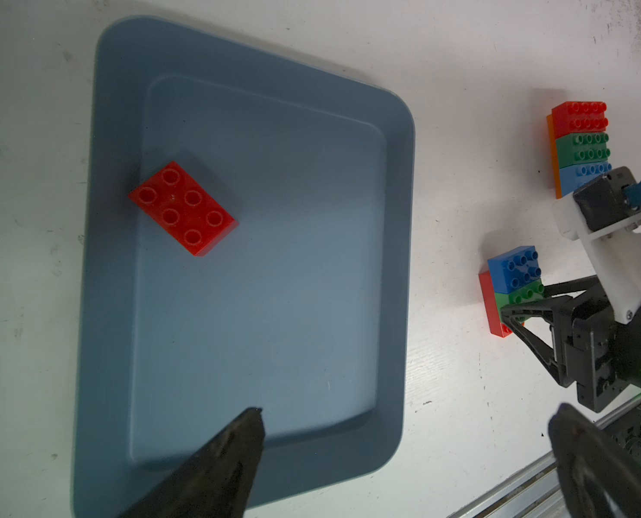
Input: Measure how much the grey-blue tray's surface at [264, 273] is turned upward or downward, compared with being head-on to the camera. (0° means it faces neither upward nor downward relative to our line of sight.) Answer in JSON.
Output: {"direction": "down", "degrees": 4}
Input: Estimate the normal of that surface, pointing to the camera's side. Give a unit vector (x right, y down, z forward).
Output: x=0.15, y=0.02, z=-0.99
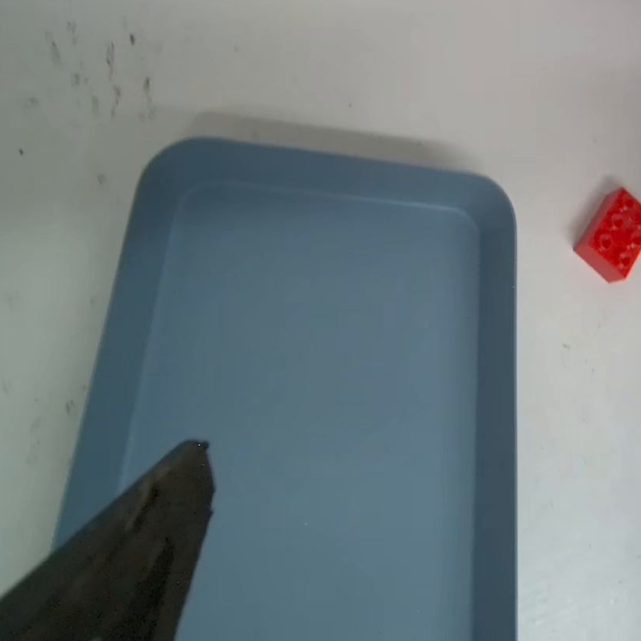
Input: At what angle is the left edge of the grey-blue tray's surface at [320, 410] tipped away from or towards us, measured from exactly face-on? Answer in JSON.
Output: {"direction": "towards", "degrees": 2}
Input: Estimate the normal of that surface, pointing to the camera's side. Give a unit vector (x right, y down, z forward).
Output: x=0.03, y=-0.08, z=-1.00
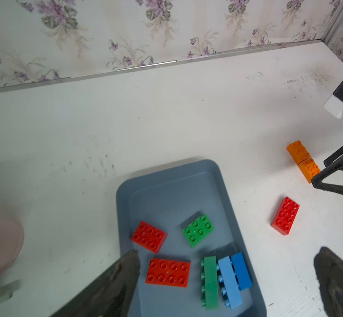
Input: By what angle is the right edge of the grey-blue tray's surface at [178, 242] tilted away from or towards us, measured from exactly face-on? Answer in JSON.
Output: {"direction": "towards", "degrees": 6}
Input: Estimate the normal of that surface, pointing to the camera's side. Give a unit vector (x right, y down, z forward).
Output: x=-0.12, y=-0.47, z=-0.87
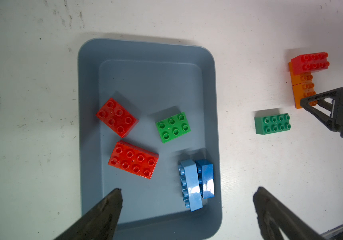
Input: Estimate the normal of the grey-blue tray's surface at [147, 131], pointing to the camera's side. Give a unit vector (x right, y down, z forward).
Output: x=0.10, y=-0.03, z=-1.00
